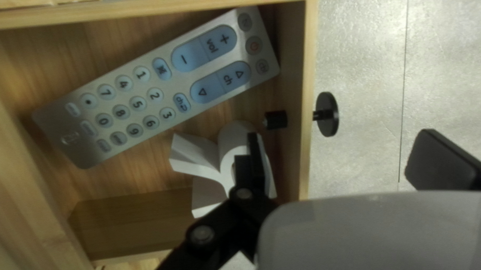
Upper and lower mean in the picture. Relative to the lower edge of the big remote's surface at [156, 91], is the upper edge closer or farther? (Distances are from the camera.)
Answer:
Closer
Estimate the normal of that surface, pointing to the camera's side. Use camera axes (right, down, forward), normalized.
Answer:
x=0.14, y=0.42, z=-0.90
